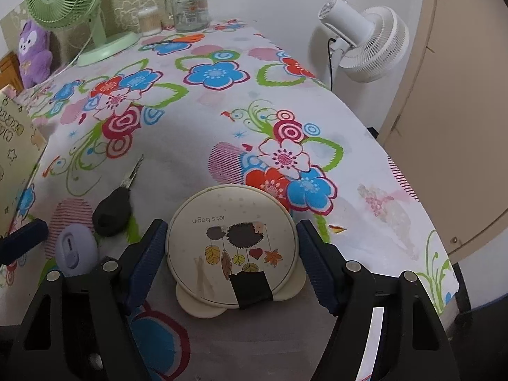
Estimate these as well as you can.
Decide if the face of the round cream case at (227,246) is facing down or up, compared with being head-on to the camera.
up
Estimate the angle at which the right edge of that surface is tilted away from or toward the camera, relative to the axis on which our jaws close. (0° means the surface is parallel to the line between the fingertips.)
2 degrees toward the camera
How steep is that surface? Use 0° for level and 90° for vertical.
2 degrees
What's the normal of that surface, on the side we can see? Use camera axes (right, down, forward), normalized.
(0.06, -0.52, -0.85)
